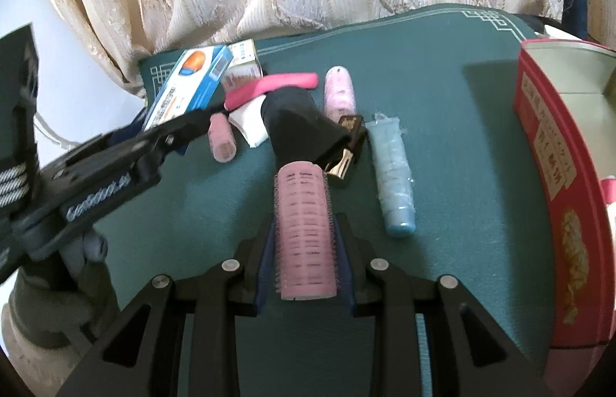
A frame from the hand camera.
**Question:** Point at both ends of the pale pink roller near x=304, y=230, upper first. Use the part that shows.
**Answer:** x=298, y=161 and x=310, y=299

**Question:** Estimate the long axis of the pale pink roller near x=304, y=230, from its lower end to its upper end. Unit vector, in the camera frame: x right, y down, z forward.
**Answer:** (-0.09, -0.89, 0.44)

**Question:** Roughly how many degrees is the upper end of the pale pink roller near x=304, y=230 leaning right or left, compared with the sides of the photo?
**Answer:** left by 5°

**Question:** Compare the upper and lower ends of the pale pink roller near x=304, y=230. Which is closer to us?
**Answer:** the lower end

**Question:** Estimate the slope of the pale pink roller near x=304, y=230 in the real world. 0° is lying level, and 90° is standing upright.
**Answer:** 7°

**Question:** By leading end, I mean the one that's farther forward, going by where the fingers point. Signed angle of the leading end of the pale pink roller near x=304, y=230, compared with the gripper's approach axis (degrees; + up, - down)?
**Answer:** 39

